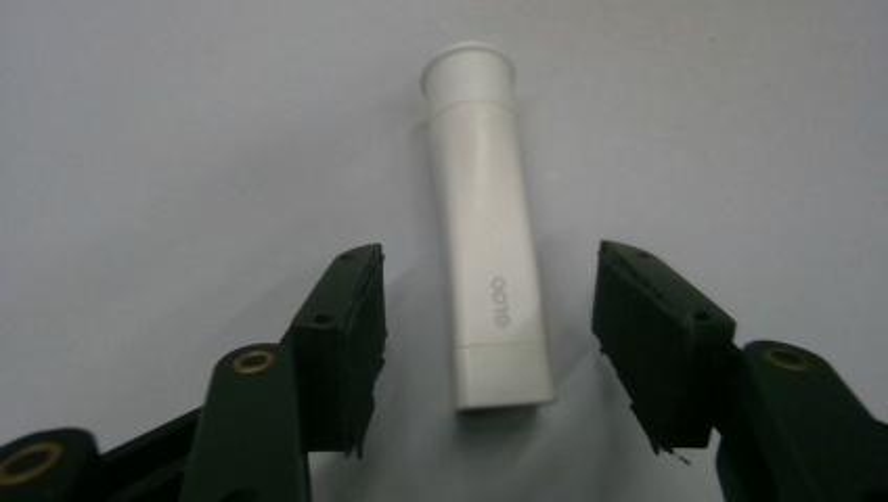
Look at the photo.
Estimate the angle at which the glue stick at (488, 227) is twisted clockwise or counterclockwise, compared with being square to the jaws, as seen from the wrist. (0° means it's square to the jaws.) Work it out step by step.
Ends: upper (466, 43); lower (508, 407)
Axis, lower to upper (right, down, forward): x=-0.07, y=-0.93, z=0.37
Fingers: x=0.00, y=-0.30, z=0.95
Result: 5 deg counterclockwise.
